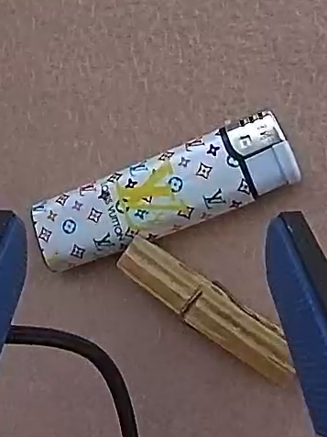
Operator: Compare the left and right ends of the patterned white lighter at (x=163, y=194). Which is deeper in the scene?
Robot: the left end
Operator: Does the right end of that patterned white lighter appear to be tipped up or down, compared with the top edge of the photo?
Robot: up
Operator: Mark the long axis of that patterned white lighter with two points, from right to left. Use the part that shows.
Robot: (x=289, y=140) and (x=36, y=244)
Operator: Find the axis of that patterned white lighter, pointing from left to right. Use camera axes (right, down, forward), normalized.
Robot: (0.90, -0.36, -0.26)
